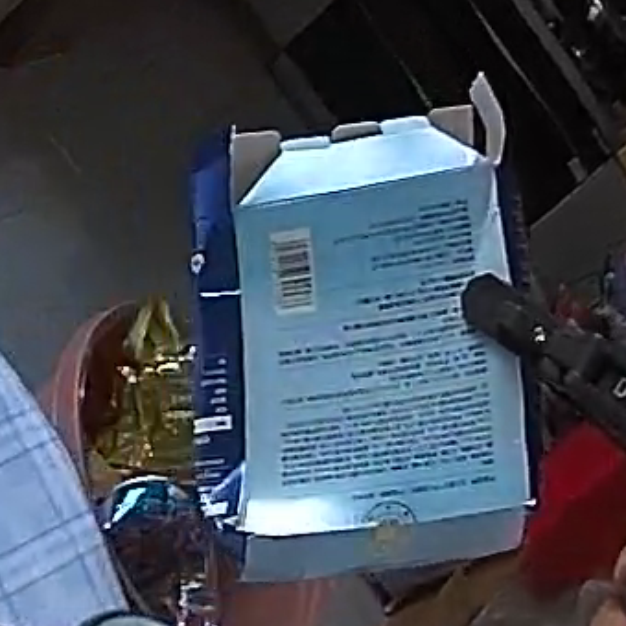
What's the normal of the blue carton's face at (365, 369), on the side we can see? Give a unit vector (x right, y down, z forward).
x=-0.11, y=-0.13, z=-0.99
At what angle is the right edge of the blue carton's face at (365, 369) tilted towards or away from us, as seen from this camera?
towards by 4 degrees
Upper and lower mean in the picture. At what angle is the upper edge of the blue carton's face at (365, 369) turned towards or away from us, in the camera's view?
away by 5 degrees
